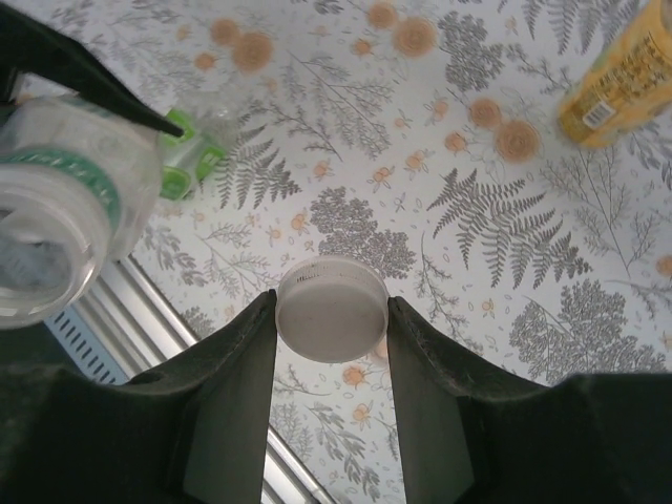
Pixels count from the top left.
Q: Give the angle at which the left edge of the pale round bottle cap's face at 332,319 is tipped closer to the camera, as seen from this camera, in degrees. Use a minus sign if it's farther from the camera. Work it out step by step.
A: Normal (right, down, forward): (-0.02, 0.49, -0.87)
Result: -2
